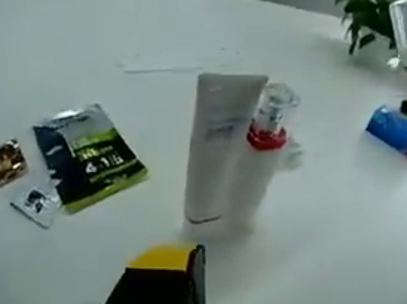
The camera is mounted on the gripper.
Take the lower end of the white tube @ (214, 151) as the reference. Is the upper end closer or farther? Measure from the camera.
Closer.
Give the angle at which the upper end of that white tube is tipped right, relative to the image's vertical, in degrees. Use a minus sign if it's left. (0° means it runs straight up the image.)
11
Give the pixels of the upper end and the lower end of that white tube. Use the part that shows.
(234, 66) and (201, 237)
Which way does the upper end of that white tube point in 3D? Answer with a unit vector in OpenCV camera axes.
x=0.15, y=-0.78, z=-0.61
